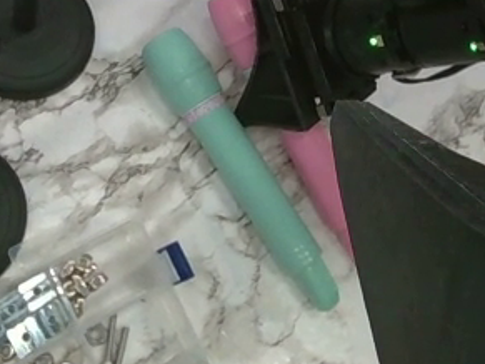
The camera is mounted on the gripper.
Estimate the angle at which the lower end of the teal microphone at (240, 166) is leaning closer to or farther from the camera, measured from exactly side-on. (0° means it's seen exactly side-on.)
5 degrees farther

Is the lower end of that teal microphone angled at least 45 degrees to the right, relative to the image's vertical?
no

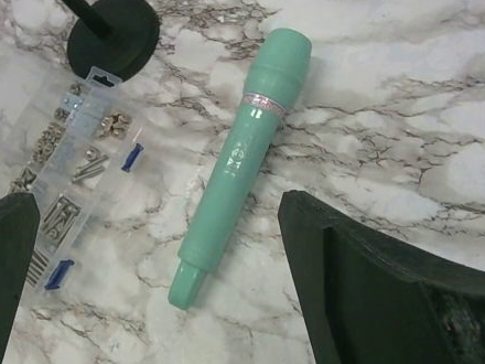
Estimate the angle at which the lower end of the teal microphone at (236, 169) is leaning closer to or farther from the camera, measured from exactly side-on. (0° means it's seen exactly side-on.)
5 degrees closer

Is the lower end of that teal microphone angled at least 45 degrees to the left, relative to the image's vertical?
no

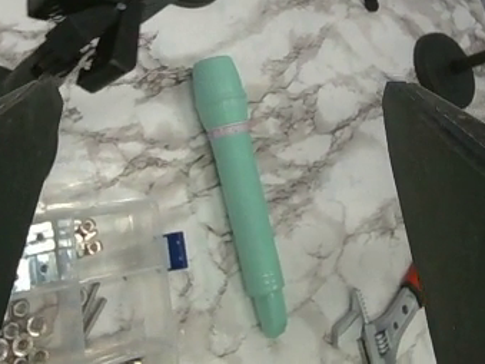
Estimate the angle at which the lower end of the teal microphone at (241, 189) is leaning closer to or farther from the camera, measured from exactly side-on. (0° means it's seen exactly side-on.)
5 degrees farther

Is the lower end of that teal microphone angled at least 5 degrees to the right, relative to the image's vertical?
yes

